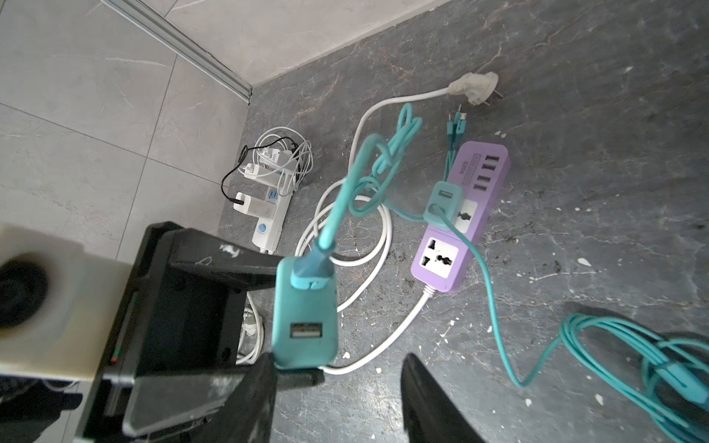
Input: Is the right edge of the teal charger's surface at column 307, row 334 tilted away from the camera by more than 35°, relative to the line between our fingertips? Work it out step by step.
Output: Normal (right, down, forward): (0.32, -0.18, -0.93)
Line between the fingertips: (1.00, 0.00, 0.07)
Result: no
